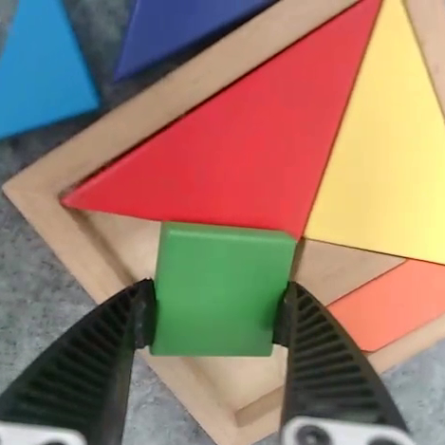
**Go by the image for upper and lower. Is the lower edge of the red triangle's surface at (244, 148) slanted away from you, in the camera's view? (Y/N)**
Y

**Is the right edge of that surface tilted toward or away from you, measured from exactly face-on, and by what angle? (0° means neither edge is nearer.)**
14° away.

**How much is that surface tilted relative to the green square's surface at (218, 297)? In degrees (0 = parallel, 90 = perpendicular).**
1°.

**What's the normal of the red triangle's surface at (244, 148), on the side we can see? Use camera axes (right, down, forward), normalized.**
x=0.19, y=0.32, z=-0.93

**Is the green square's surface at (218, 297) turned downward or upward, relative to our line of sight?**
Down.

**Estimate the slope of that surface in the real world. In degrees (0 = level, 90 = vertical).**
2°.

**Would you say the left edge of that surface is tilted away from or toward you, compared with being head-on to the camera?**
Toward.

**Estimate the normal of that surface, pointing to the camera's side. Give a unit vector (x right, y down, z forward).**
x=0.19, y=0.33, z=-0.92

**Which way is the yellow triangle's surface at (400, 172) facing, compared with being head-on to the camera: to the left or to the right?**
Right.

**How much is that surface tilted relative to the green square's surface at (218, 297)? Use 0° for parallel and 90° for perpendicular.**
1°.

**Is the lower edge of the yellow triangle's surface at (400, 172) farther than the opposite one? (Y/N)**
Y

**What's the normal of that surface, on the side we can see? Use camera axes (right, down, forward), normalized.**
x=0.19, y=0.32, z=-0.93

